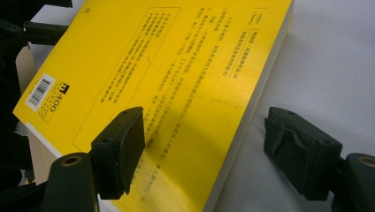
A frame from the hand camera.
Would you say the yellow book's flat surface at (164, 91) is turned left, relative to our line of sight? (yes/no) Yes
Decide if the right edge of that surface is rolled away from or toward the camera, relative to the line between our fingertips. Toward
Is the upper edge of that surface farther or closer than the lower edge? Farther
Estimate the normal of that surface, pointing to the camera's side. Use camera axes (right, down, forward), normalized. [-0.40, -0.31, -0.86]
